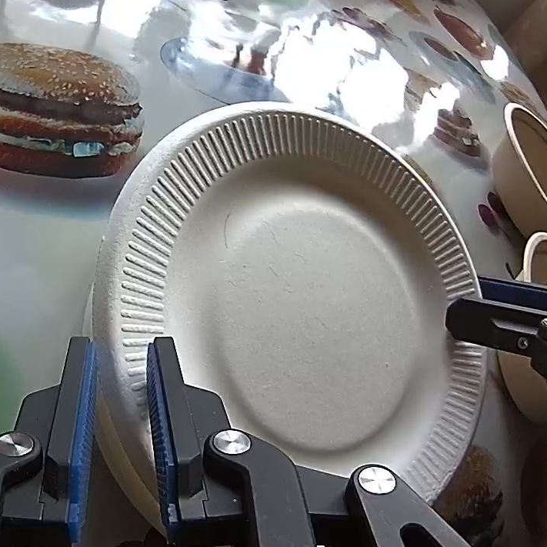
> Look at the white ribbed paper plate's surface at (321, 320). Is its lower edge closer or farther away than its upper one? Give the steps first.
Normal (right, down, forward): [0.49, -0.32, -0.81]
Result: closer
